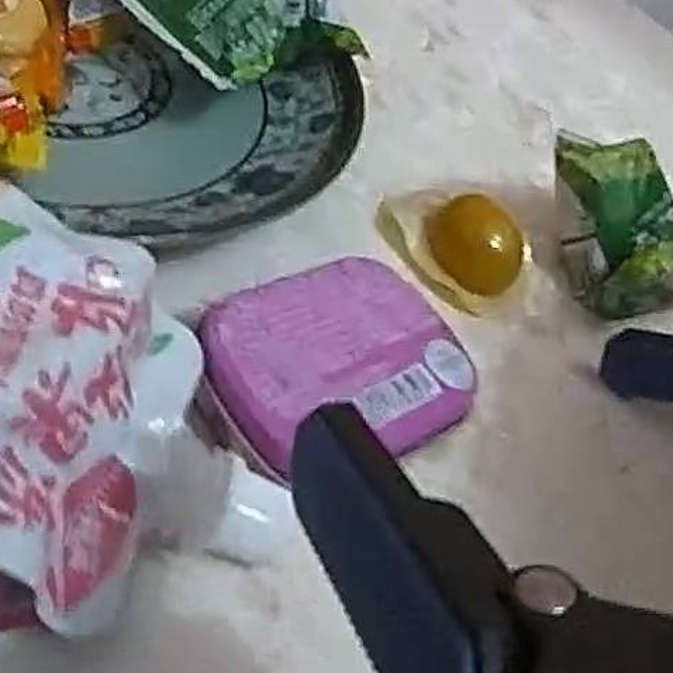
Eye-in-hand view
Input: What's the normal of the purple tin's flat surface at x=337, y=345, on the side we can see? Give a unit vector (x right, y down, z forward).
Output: (0.36, -0.64, -0.68)
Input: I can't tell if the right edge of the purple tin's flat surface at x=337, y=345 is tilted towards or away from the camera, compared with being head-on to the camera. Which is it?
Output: away
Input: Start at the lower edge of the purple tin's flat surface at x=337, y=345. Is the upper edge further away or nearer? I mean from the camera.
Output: further away
